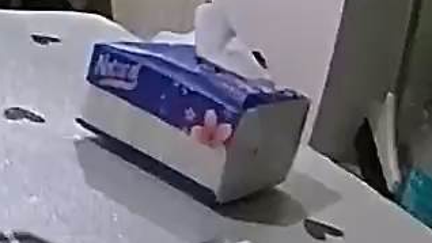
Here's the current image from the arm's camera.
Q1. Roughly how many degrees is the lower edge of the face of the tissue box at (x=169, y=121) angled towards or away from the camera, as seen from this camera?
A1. 6° away

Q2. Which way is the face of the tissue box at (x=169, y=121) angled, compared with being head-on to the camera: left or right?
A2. Left

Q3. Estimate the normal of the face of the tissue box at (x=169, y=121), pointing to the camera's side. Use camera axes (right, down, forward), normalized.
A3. (-0.55, 0.09, -0.83)

